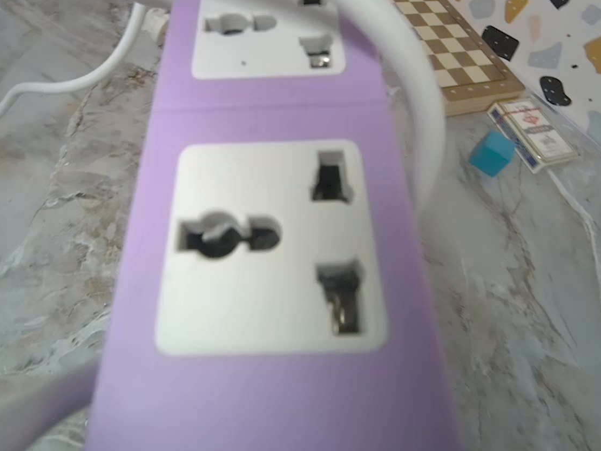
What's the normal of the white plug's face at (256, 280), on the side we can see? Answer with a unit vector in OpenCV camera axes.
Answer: x=0.01, y=-0.36, z=-0.93
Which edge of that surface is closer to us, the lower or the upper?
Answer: Lower.
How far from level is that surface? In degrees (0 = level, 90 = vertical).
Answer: 14°.
